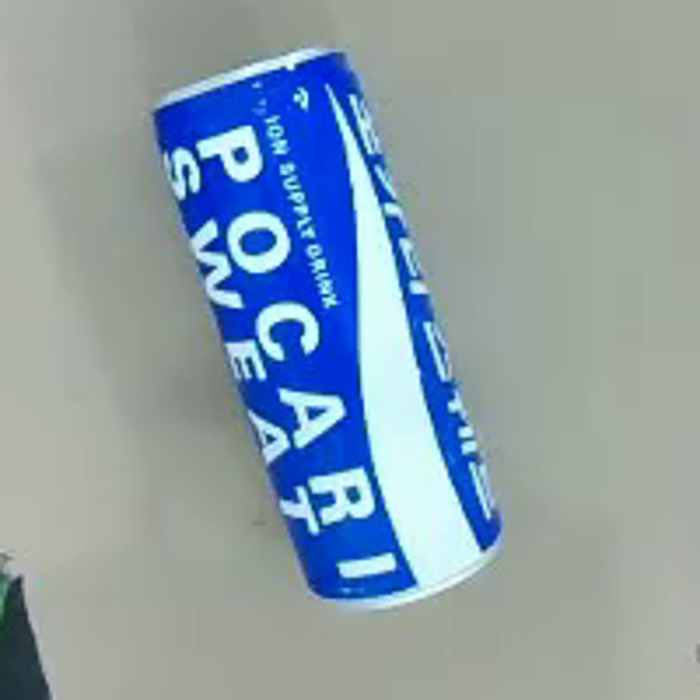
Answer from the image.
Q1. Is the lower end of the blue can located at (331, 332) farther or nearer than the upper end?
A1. farther

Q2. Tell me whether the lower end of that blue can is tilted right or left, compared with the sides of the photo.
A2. right

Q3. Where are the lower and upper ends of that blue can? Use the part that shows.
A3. (417, 596) and (248, 66)

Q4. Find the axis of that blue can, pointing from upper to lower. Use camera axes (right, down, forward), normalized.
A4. x=0.30, y=0.93, z=0.20

